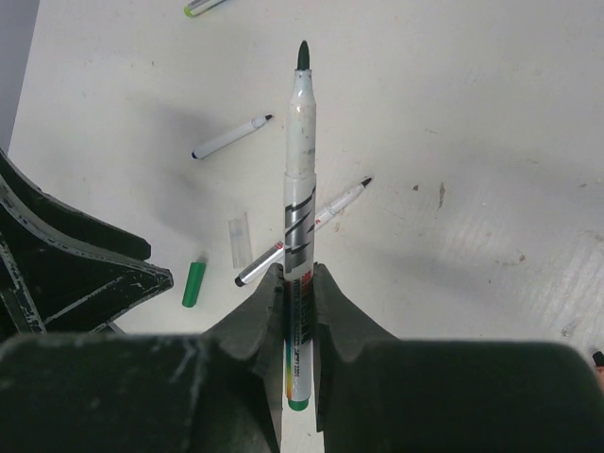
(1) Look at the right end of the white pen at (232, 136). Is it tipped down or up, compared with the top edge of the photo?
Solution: up
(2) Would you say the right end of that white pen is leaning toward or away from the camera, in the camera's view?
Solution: toward the camera
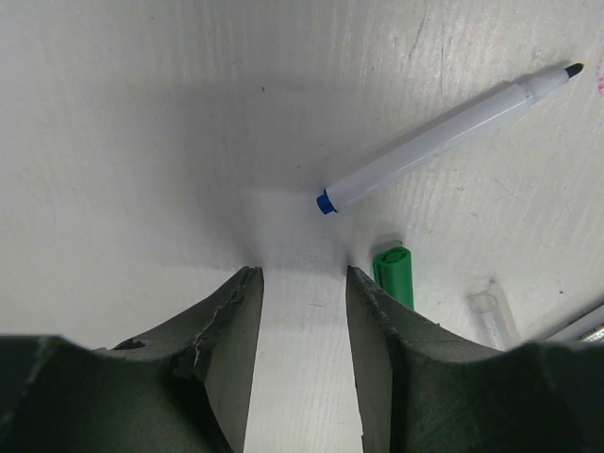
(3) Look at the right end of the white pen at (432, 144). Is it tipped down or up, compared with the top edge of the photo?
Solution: up
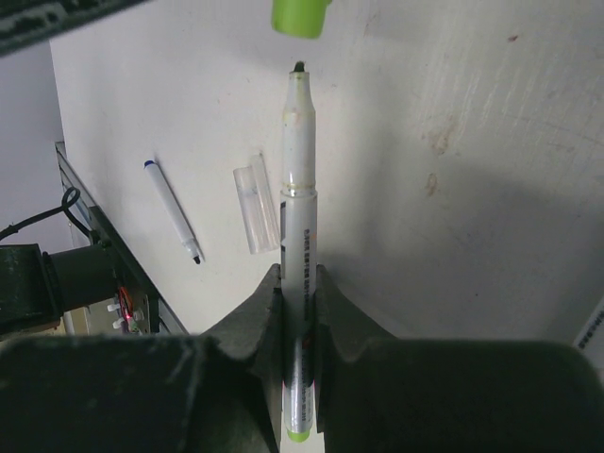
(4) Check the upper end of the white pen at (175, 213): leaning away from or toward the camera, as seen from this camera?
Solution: away from the camera
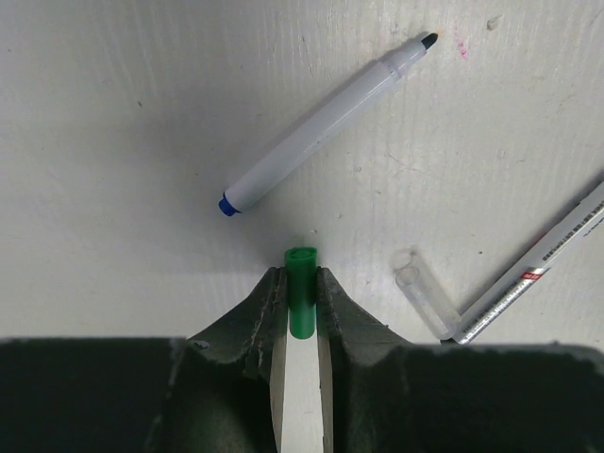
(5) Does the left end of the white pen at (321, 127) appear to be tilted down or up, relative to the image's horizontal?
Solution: down
